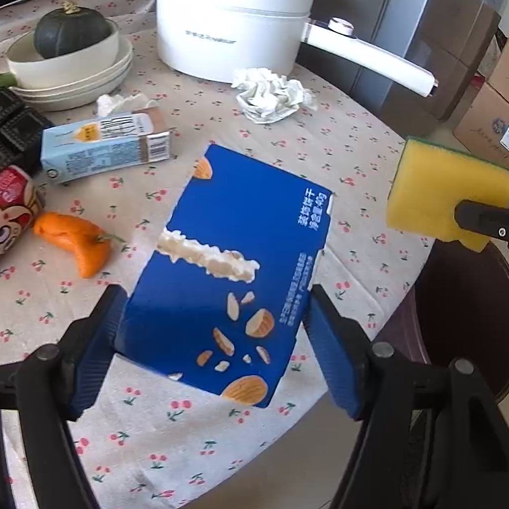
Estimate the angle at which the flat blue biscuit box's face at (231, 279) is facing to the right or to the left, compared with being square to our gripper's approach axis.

3° to the right

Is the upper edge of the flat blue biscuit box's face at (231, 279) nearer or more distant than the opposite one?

more distant

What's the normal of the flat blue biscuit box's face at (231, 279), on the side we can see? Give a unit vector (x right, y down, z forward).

x=0.18, y=-0.26, z=-0.95

